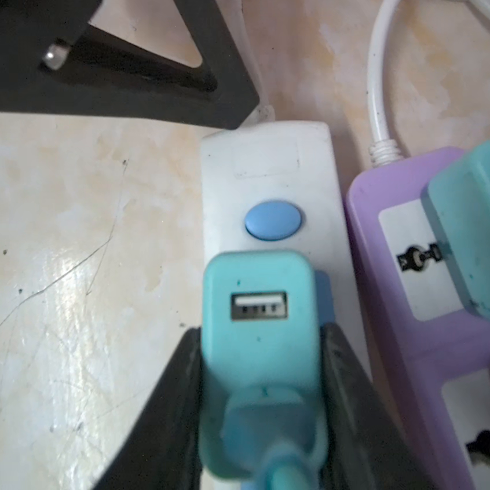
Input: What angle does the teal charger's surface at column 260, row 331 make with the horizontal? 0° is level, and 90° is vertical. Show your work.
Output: Normal (right, down, forward): x=-0.06, y=-0.15, z=-0.99
Up: x=-0.09, y=-0.12, z=-0.99
Result: 3°
